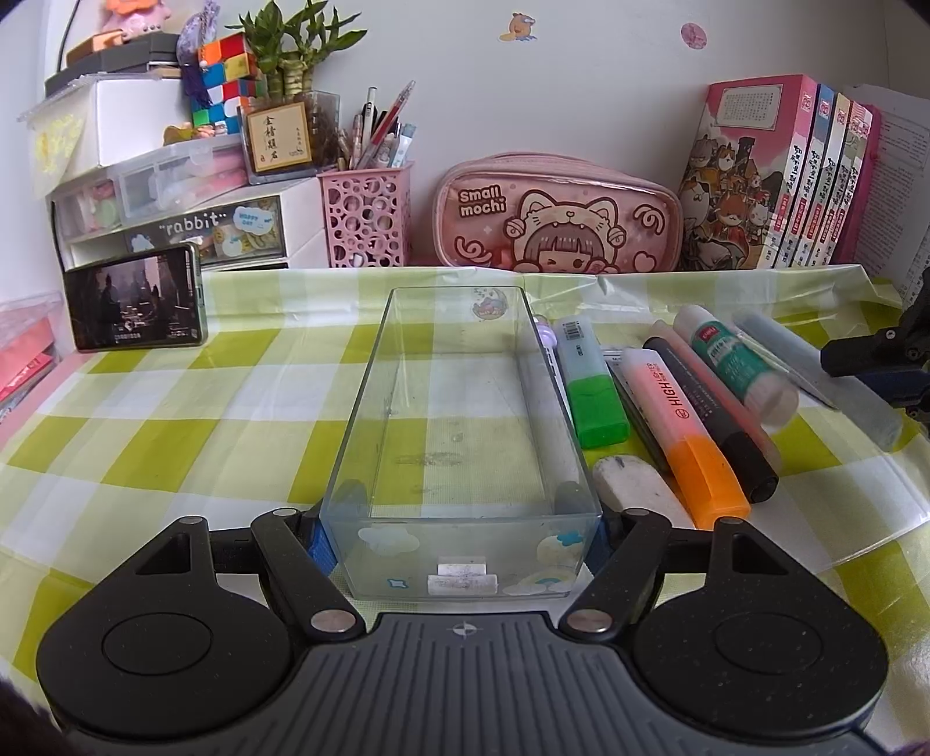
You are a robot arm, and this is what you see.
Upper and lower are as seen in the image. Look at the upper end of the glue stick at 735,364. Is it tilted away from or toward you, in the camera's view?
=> away from me
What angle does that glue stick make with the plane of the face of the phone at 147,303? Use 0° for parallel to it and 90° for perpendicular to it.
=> 73 degrees
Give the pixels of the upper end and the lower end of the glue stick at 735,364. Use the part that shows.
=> 679,311 and 788,421
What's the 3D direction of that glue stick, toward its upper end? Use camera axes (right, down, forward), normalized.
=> [-0.14, -0.56, 0.81]
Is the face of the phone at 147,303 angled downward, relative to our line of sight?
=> yes
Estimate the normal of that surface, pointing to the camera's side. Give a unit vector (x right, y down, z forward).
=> [0.00, 0.34, -0.94]
